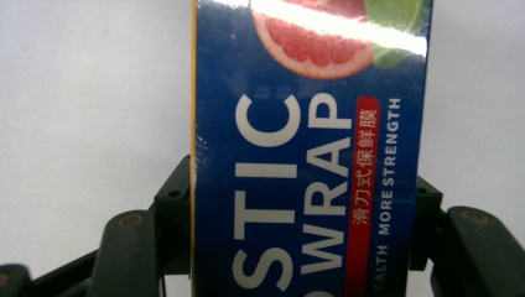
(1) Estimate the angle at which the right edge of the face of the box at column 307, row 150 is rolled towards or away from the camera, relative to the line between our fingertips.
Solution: 0°.
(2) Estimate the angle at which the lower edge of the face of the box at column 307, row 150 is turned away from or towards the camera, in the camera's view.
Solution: Away from the camera by 6°.
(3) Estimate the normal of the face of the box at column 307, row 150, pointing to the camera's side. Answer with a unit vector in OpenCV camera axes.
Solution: [0.00, 0.10, -0.99]
